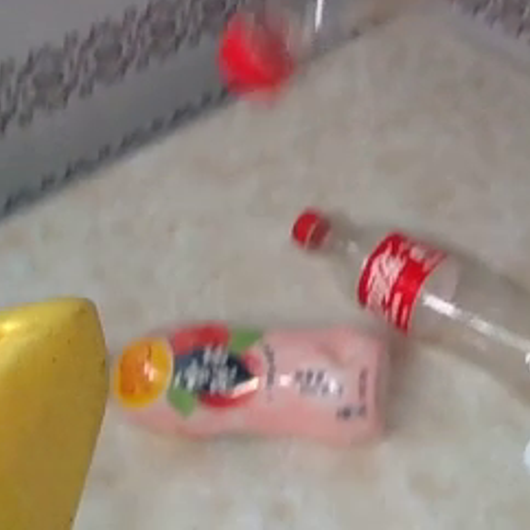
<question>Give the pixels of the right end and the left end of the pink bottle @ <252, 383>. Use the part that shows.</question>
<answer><386, 382> and <112, 384></answer>
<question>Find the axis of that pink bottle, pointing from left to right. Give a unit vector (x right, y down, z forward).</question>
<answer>x=0.98, y=0.01, z=-0.20</answer>
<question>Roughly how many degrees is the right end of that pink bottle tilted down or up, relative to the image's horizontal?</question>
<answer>0 degrees.</answer>
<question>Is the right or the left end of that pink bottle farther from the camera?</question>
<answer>The left end.</answer>
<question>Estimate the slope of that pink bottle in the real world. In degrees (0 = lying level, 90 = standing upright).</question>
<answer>0 degrees.</answer>
